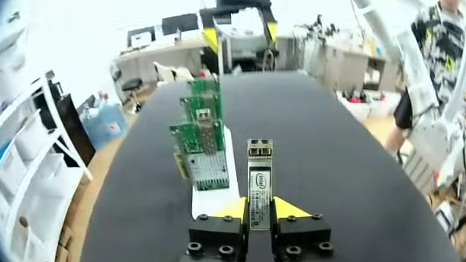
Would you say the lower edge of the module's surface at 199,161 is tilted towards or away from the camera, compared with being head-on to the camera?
away
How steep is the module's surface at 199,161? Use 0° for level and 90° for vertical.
85°
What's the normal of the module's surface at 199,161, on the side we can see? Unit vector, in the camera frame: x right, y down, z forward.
(0.09, 0.52, -0.85)
